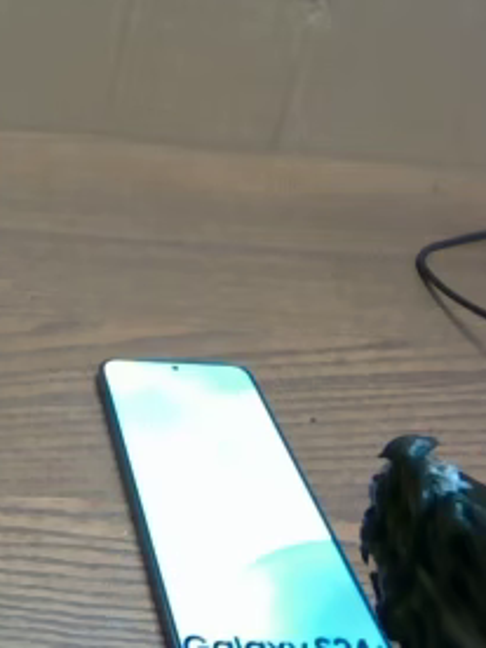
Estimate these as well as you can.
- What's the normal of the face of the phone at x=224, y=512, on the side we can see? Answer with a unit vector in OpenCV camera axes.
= x=0.26, y=-0.79, z=-0.55
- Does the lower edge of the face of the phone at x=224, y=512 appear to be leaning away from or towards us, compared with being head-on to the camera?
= Towards.
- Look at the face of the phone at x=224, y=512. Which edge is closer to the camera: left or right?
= Left.
